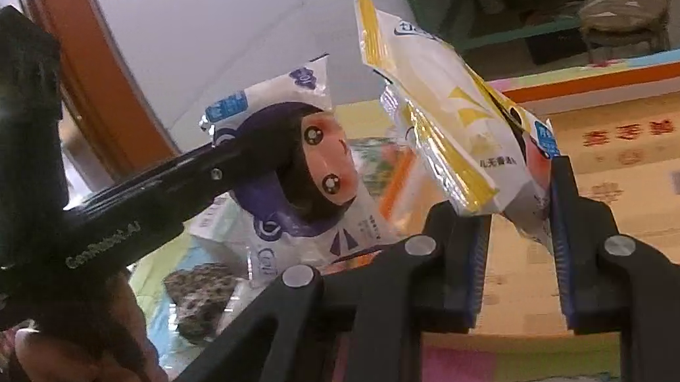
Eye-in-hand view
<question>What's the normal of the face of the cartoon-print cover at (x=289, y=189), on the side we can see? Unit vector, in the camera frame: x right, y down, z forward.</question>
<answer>(0.05, 0.02, -1.00)</answer>
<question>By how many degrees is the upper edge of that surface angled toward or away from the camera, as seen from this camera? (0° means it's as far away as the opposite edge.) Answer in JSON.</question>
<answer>{"direction": "toward", "degrees": 1}</answer>
